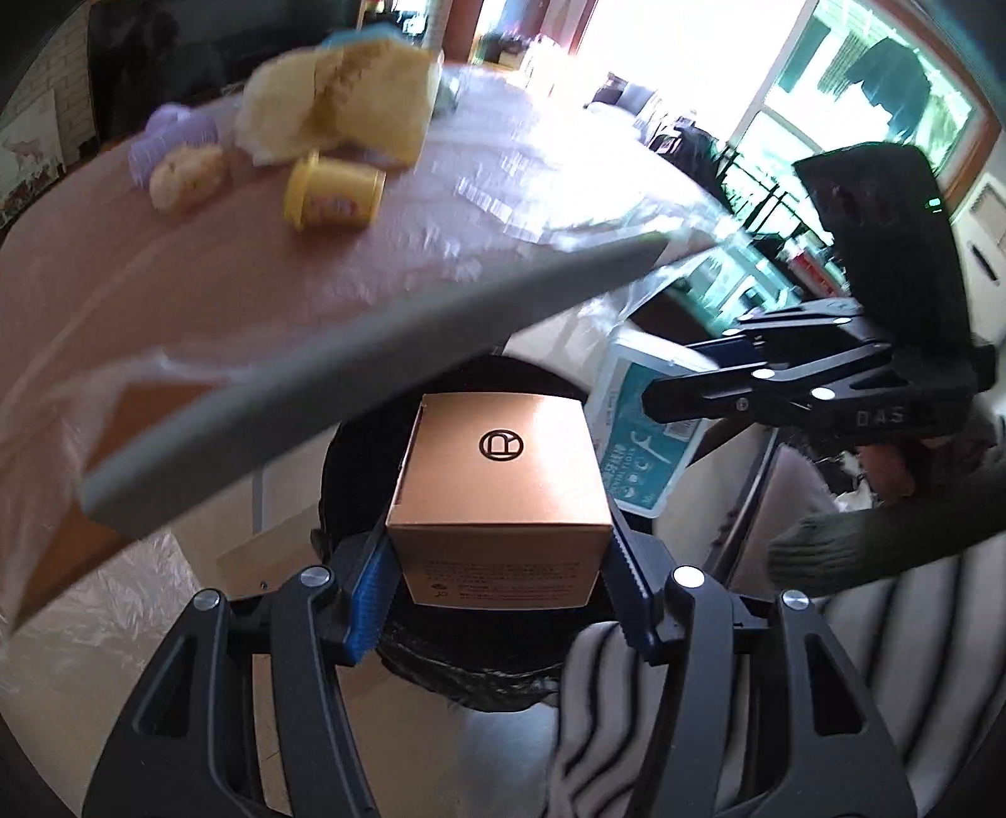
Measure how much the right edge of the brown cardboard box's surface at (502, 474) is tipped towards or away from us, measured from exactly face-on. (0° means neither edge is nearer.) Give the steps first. Normal (right, down, forward): [-0.01, -0.80, -0.60]
Result: 0 deg
